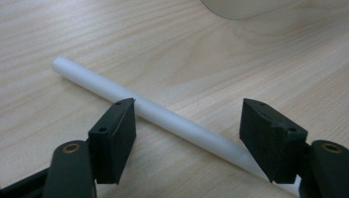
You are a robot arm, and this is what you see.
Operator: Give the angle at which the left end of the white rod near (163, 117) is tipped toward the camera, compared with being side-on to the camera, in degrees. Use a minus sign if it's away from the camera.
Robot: -8
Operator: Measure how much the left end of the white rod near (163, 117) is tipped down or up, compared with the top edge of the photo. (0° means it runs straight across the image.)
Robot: 27 degrees up.
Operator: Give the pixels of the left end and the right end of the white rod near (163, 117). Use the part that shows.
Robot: (53, 60) and (271, 172)
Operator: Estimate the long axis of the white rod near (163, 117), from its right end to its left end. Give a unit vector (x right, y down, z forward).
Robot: x=-0.89, y=-0.45, z=0.09
